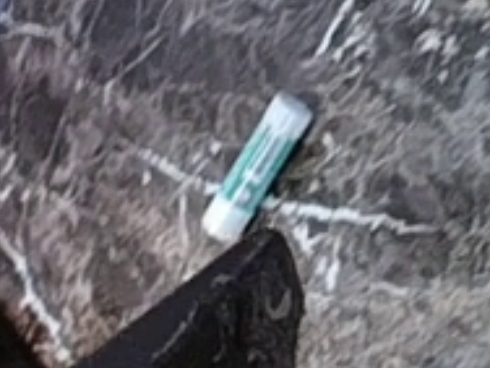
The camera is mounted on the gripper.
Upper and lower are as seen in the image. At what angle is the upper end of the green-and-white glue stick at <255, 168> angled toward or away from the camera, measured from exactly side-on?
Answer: Toward by 17°
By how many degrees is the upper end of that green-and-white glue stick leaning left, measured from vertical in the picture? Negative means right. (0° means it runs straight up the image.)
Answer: -31
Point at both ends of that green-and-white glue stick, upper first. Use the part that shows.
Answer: <296, 99> and <215, 237>
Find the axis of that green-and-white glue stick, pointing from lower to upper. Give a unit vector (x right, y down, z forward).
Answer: x=0.50, y=-0.81, z=-0.32
